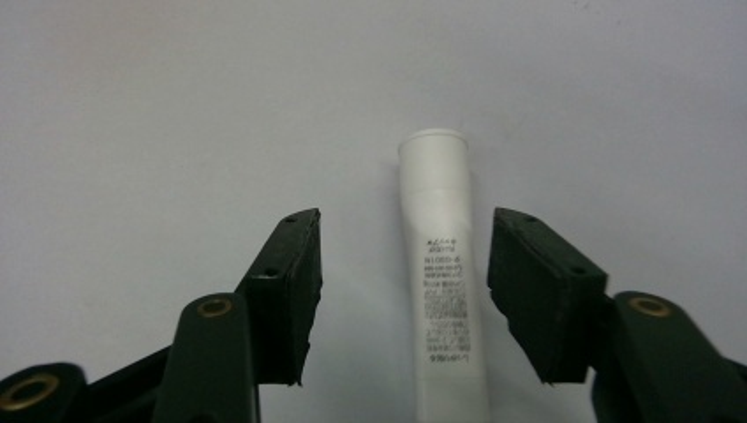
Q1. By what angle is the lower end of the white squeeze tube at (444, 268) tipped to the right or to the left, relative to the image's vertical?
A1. To the right by 5 degrees

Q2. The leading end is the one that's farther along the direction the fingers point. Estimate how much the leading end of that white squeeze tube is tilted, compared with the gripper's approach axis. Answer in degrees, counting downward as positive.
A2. -53

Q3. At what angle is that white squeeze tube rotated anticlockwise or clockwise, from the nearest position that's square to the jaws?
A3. Anticlockwise by 2 degrees

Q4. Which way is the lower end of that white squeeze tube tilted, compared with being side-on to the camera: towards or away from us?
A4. Towards us

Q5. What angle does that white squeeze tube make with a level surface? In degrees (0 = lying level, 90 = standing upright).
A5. 0 degrees

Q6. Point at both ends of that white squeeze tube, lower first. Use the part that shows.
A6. (457, 422) and (432, 130)

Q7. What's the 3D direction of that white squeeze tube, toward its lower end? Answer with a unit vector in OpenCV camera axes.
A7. x=0.03, y=0.94, z=-0.33

